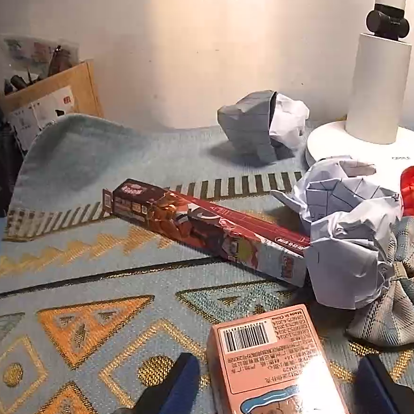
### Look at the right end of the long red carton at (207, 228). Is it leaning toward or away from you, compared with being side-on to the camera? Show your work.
Ends: right (310, 267); left (104, 191)
Axis, left to right (right, down, forward): x=0.77, y=0.25, z=-0.59
Result: Toward.

